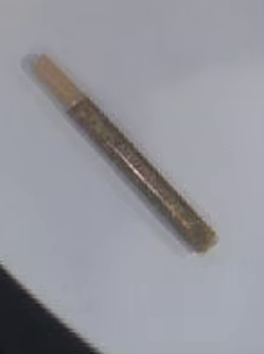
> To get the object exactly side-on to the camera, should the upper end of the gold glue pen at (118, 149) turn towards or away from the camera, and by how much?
turn it 5° away from the camera
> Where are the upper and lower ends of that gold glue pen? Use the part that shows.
(34, 58) and (209, 248)
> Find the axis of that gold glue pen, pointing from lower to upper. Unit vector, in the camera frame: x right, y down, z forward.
[-0.64, -0.76, -0.12]
